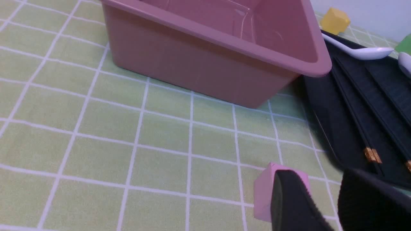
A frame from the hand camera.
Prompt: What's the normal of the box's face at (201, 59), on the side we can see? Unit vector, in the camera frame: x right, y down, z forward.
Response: (-0.17, 0.87, -0.47)

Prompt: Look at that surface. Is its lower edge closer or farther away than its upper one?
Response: farther away

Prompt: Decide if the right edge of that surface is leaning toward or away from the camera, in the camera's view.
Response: toward

